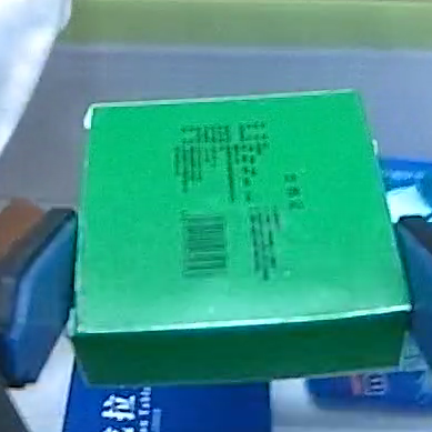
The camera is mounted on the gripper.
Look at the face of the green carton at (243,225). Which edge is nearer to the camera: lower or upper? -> The lower edge.
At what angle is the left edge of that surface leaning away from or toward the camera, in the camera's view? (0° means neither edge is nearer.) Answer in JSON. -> {"direction": "away", "degrees": 4}
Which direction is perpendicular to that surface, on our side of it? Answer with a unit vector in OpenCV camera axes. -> (-0.08, -0.60, -0.80)
